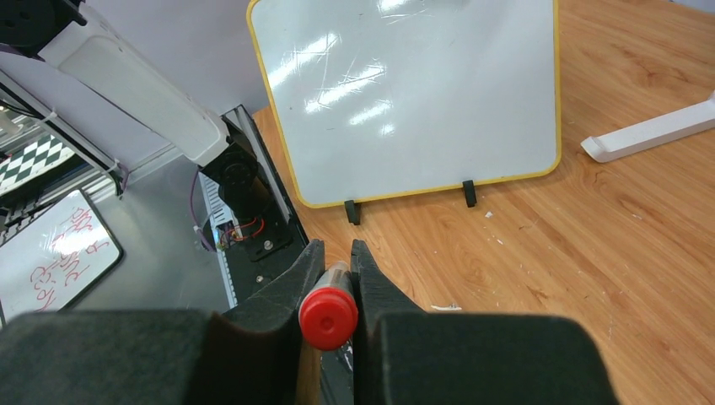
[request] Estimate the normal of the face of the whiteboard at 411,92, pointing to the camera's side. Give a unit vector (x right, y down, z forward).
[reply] x=-0.18, y=0.32, z=-0.93
